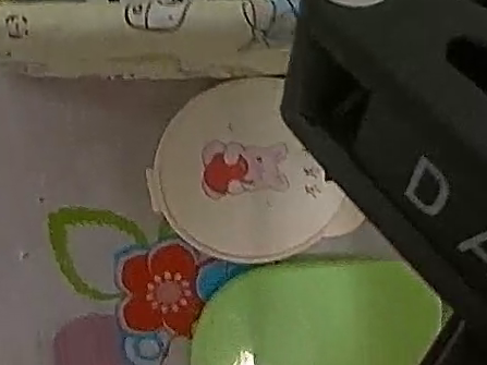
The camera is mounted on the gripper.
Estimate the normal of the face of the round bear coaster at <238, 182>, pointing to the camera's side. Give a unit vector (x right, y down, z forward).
[0.09, 0.02, -1.00]
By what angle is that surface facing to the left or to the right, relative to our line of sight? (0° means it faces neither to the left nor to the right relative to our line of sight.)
Right by 5°
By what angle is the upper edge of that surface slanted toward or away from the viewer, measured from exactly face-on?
Toward by 1°
